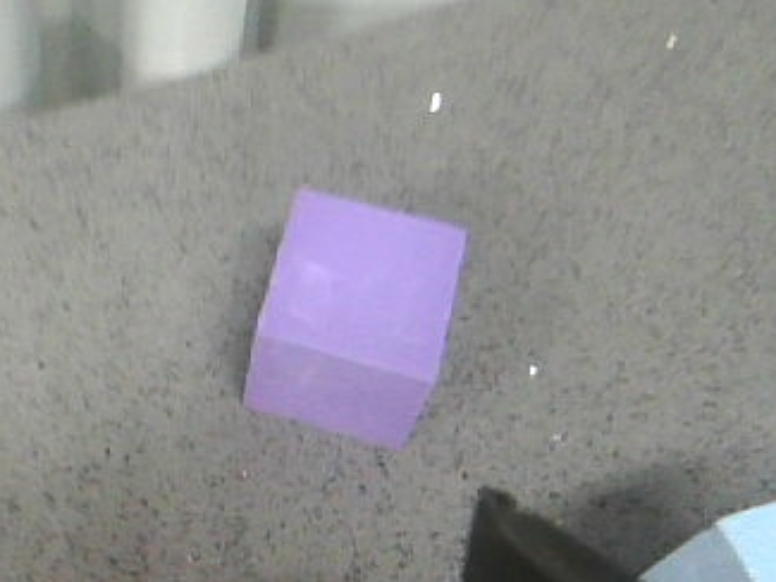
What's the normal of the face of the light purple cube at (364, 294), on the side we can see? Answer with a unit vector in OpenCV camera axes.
(0.20, -0.46, -0.86)
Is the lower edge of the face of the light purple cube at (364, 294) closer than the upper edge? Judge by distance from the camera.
Yes.
